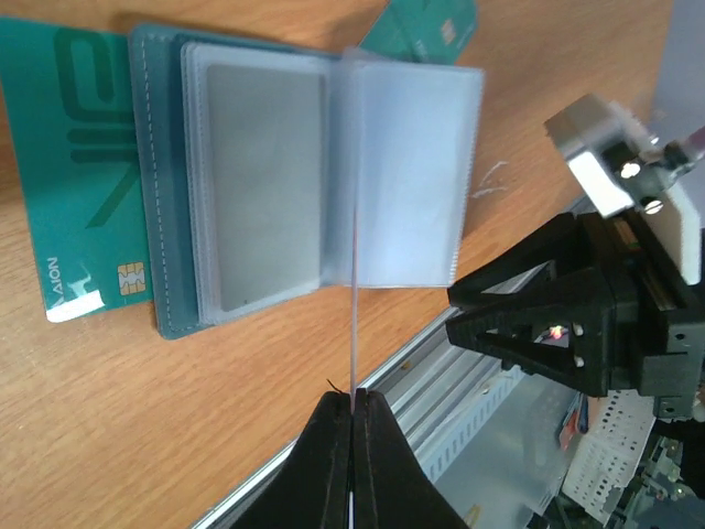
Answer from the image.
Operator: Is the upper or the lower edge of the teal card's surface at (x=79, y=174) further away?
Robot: the lower edge
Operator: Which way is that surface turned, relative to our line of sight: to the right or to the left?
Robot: to the right
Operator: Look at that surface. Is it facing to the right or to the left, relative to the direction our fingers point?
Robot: to the right
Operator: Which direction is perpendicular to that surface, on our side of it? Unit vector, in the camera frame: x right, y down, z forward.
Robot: (0.69, 0.30, -0.66)
